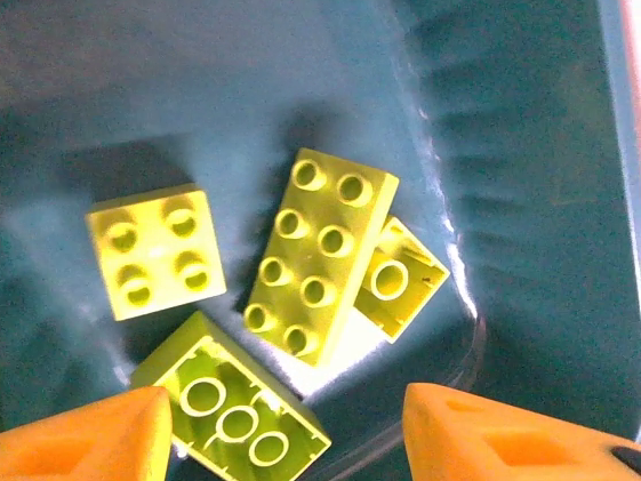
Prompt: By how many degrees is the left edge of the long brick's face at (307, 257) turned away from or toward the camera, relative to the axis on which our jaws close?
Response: away from the camera by 31°

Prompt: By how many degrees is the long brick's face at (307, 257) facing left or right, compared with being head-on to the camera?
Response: left by 28°

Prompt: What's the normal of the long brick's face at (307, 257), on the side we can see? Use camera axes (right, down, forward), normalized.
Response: [-0.44, -0.04, -0.90]

